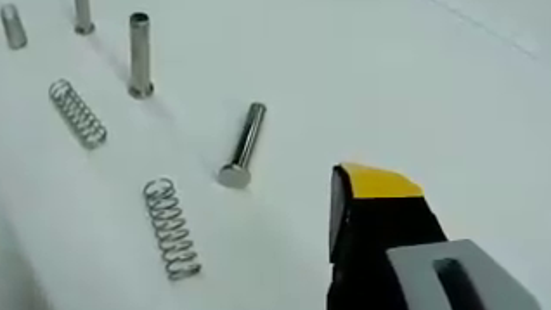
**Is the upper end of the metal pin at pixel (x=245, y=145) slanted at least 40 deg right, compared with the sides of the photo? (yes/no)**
no

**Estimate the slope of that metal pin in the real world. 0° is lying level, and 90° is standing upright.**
5 deg

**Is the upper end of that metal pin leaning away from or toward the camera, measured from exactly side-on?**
away

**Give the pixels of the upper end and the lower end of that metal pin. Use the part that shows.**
(x=259, y=103) and (x=230, y=187)

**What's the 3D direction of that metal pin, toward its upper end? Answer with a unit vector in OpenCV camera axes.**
(0.15, -0.69, 0.71)

